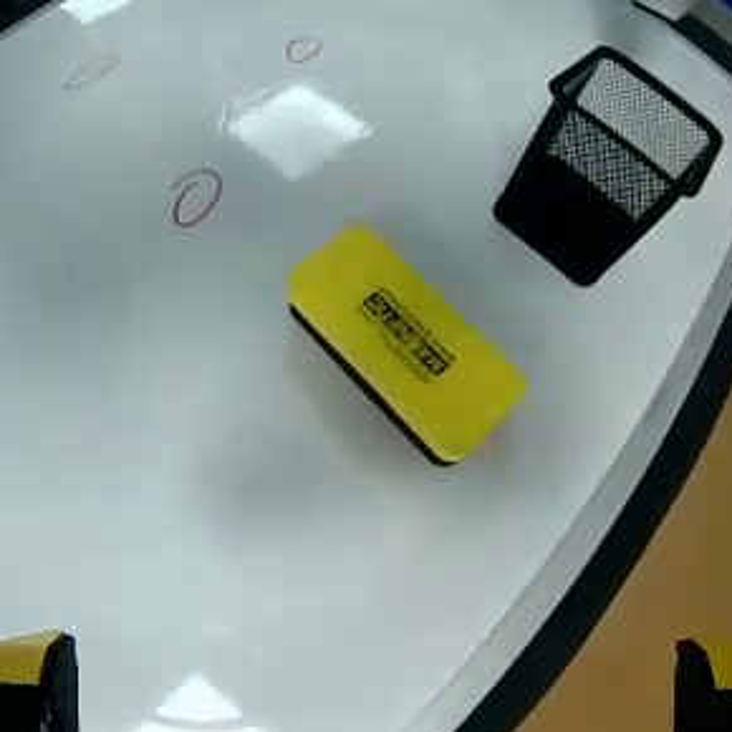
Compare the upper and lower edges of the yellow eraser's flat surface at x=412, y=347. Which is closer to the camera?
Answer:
The lower edge
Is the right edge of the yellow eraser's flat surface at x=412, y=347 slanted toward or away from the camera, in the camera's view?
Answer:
Away from the camera
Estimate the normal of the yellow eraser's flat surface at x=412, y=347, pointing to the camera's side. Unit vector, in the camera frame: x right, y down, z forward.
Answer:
[0.07, -0.33, -0.94]
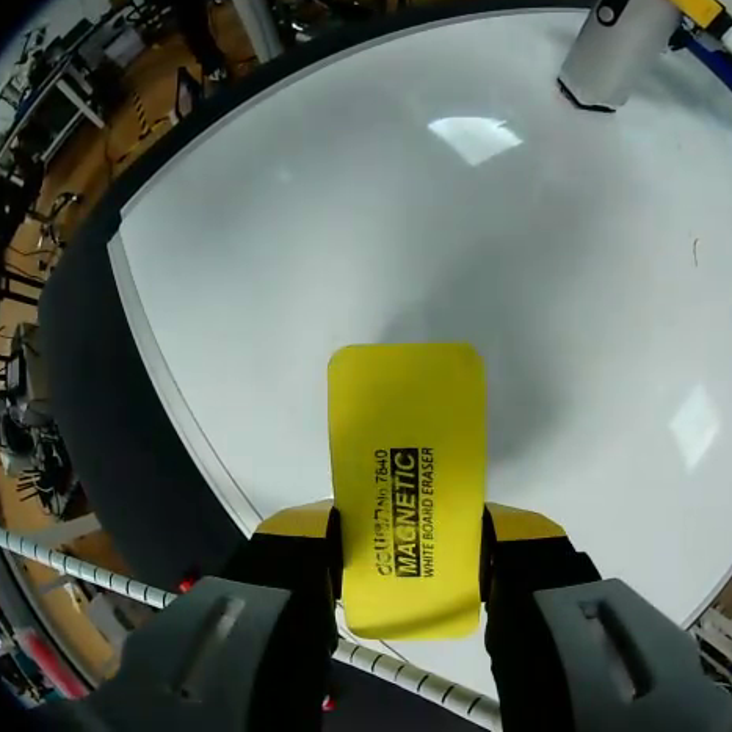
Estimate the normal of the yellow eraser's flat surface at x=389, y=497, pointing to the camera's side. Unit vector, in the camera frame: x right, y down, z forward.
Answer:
[-0.12, -0.14, -0.98]
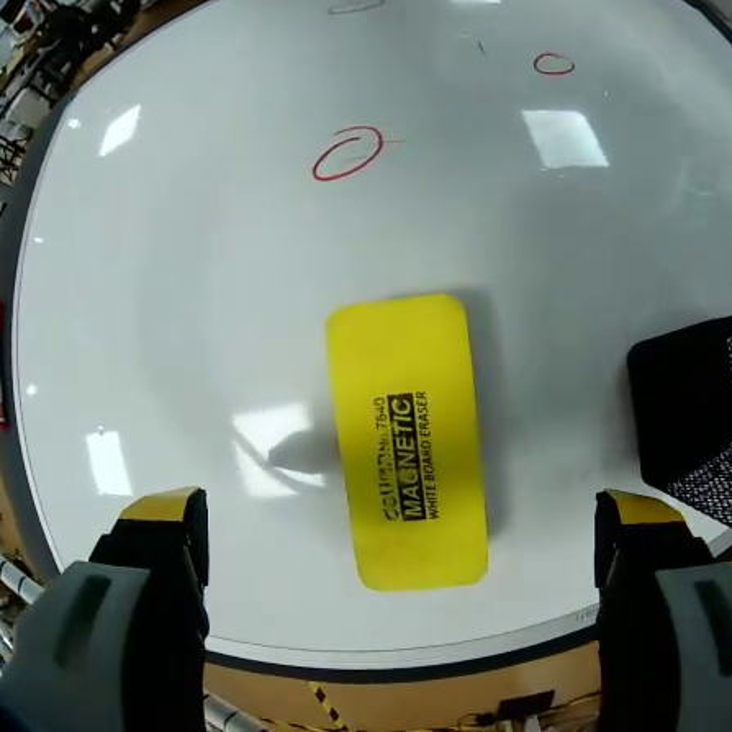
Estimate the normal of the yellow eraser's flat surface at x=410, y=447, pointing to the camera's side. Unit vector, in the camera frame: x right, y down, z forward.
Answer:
[-0.21, -0.02, -0.98]
